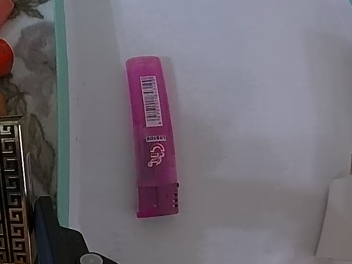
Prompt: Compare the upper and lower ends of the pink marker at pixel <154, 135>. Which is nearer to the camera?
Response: The lower end

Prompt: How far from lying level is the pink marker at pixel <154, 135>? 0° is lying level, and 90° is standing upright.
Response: 1 deg

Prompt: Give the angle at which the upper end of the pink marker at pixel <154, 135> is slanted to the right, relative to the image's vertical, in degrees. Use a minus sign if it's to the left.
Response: -7

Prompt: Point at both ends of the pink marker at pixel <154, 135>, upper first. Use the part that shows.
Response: <140, 56> and <160, 215>

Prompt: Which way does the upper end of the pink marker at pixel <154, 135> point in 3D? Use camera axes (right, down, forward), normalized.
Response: (-0.15, -0.96, 0.22)

